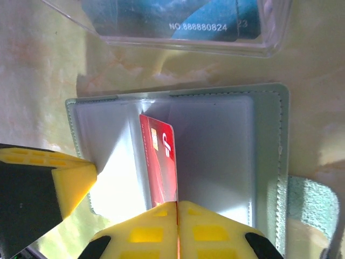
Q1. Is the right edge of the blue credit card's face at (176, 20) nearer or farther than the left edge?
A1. nearer

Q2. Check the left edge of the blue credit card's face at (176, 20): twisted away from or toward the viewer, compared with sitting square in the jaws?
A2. away from the viewer

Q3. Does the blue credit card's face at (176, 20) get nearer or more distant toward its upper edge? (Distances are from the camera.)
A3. nearer

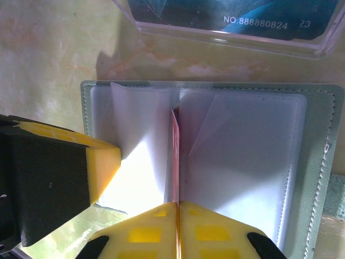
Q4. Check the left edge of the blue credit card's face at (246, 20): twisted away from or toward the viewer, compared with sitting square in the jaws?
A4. away from the viewer

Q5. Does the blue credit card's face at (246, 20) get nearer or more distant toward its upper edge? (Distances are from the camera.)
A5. nearer

